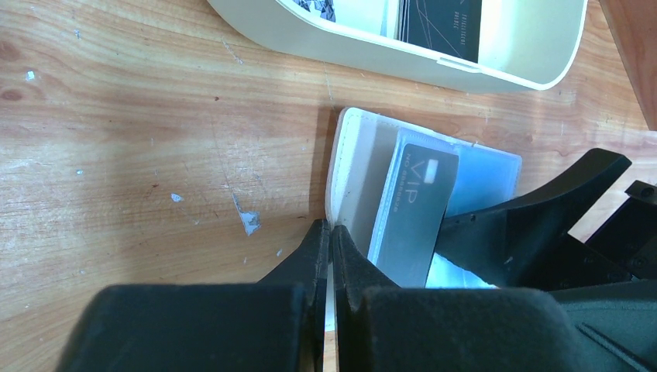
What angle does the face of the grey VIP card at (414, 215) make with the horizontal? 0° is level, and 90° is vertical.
2°
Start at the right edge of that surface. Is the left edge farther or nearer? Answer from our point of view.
nearer
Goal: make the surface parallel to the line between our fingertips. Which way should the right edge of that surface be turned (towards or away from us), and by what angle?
turn it towards us by 33°
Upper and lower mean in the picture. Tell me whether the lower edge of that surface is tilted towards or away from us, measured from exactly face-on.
away
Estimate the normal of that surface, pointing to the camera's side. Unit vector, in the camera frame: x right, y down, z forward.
x=0.52, y=0.19, z=-0.83
